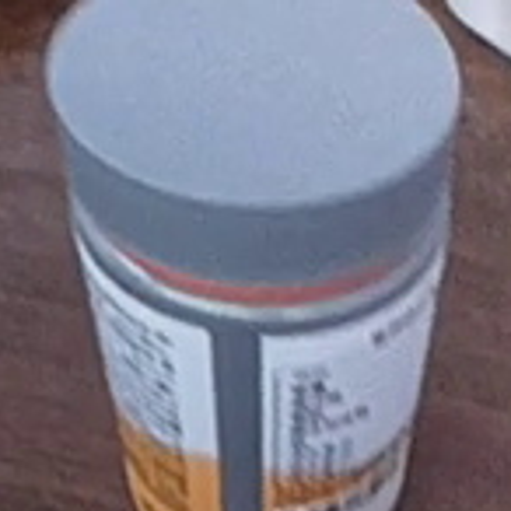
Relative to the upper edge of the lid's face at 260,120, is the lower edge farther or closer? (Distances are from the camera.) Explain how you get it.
Normal (right, down, forward): [-0.01, -0.63, -0.78]
Result: Closer.
